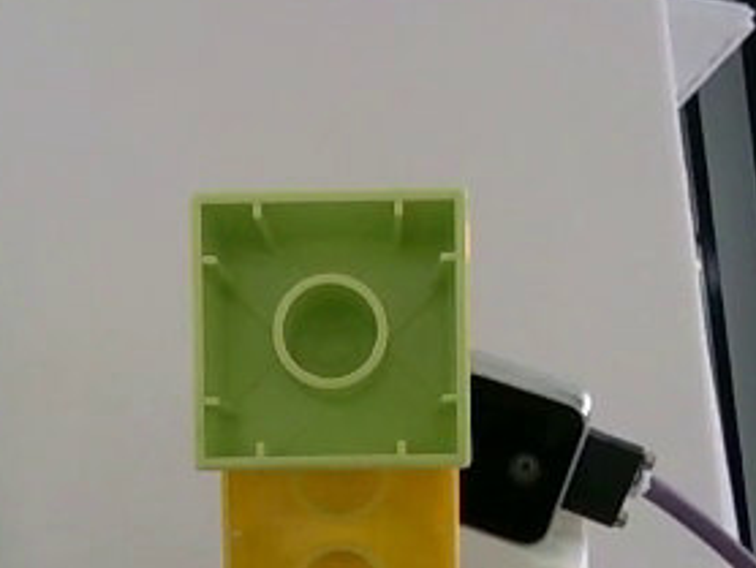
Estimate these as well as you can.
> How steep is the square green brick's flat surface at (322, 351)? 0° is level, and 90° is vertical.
87°.
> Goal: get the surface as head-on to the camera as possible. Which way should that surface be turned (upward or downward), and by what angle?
Turn it down by 11°.
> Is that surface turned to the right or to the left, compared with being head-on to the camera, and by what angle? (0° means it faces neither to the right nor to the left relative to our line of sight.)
Left by 3°.
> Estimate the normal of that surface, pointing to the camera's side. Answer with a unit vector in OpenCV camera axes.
(0.00, -0.26, -0.97)
